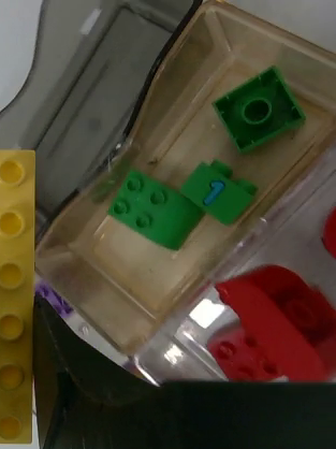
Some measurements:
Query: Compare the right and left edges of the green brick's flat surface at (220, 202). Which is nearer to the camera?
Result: Right.
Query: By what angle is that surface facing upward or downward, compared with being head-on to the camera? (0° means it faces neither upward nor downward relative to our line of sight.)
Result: Up by 4°.
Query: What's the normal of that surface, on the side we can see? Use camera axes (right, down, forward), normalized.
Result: (-0.26, -0.02, -0.97)
